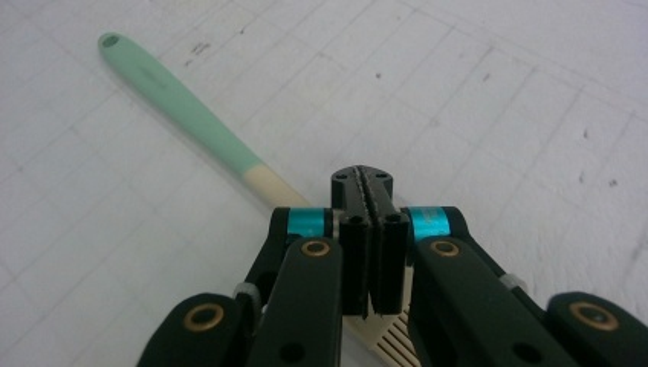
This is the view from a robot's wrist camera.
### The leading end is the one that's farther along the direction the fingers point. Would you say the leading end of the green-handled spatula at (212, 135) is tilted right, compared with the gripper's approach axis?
No.

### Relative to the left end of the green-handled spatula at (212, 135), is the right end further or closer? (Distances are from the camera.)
Closer.

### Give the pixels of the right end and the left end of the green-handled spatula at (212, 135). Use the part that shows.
(300, 214) and (102, 35)

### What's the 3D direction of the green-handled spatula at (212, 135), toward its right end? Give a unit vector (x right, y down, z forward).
(0.73, 0.61, -0.31)

